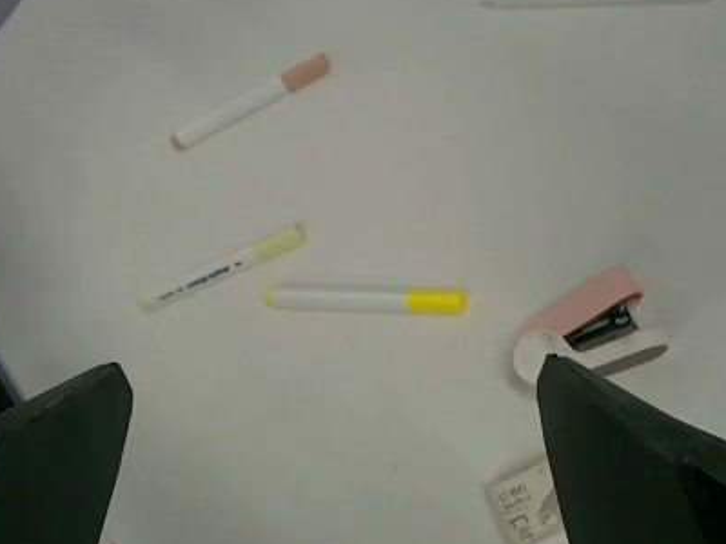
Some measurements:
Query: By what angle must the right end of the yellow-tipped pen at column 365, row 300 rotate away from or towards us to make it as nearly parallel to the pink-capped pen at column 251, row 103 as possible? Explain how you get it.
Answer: Ends: right column 469, row 304; left column 262, row 296
Axis, left to right (right, down, forward): [0.88, 0.02, -0.48]
Other ends: right column 329, row 59; left column 173, row 146
Other axis, left to right: [0.87, -0.38, -0.32]
Result: Turn it away from us by 9 degrees
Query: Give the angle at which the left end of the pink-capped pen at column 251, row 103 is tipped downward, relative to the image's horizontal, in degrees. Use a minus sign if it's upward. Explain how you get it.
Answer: Ends: left column 173, row 146; right column 329, row 59
Result: 29
